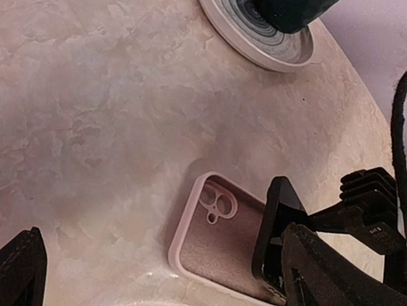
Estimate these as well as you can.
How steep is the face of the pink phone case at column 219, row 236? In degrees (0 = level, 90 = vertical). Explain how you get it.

Normal (right, down, forward): (0.53, -0.32, -0.79)
Up: (0.55, -0.32, -0.77)
Result: 1°

